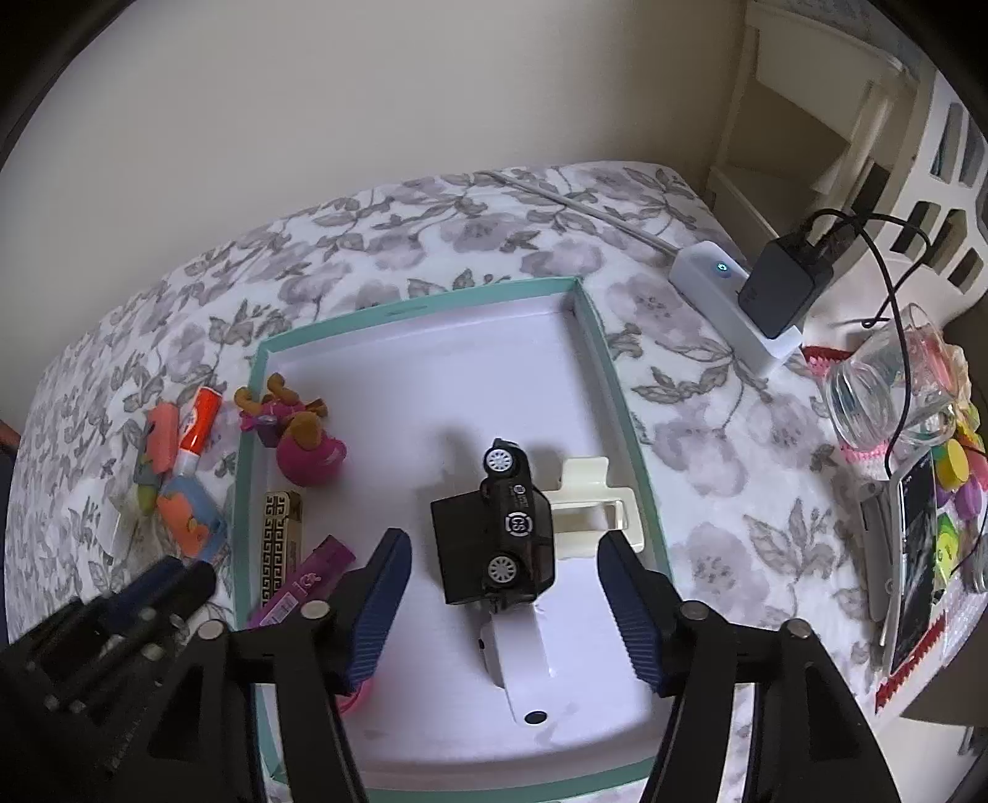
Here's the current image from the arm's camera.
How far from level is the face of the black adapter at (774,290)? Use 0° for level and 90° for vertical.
87°.
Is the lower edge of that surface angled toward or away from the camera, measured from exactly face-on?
Away.
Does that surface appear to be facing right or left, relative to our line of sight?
Left.
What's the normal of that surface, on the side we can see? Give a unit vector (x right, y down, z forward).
[-0.85, 0.50, -0.15]
